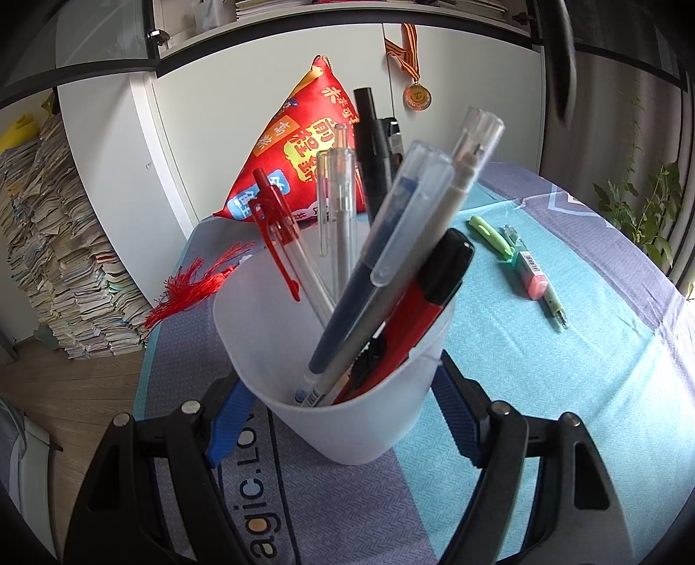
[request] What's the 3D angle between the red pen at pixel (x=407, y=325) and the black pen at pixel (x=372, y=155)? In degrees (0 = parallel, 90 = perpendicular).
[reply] 31°.
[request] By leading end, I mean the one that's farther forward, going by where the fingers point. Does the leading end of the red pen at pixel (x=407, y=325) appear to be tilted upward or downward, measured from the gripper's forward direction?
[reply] Down.
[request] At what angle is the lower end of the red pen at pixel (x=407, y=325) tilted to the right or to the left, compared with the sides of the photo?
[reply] Left by 37°.
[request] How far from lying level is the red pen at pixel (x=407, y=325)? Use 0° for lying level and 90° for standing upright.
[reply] 58°.
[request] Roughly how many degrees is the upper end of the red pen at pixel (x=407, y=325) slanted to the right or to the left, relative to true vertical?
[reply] Right by 30°.
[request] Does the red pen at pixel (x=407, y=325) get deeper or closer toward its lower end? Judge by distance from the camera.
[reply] Deeper.
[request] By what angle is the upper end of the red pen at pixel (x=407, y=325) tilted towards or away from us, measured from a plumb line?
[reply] Away by 13°.
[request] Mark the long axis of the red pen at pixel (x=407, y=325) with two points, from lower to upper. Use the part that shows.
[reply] (x=339, y=407) and (x=468, y=237)
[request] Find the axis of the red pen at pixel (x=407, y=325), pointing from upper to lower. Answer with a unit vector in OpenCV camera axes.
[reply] x=-0.41, y=0.76, z=0.50
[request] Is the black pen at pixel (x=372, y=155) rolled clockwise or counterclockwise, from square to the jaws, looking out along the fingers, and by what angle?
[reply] CCW by 8°.
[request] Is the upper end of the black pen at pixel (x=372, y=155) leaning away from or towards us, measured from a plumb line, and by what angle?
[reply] Away by 14°.
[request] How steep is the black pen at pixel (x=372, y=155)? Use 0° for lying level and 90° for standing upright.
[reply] 76°.
